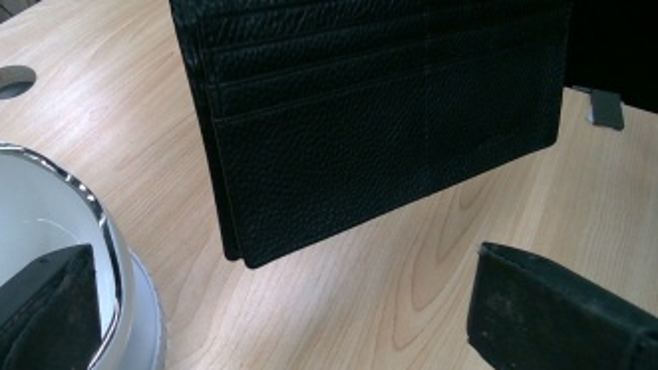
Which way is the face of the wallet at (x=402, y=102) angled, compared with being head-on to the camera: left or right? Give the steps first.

Normal (right, down, forward): x=0.50, y=0.21, z=-0.84
Result: right

